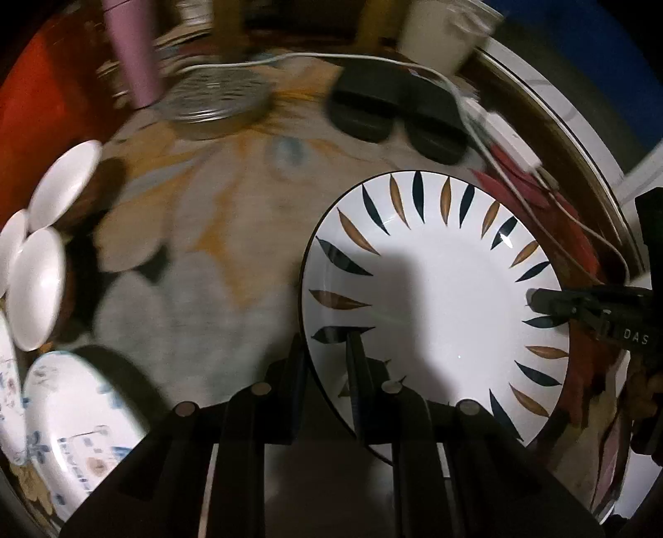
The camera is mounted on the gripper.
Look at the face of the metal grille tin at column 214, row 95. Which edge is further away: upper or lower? upper
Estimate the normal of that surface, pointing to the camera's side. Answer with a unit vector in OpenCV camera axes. [0.17, -0.38, -0.91]
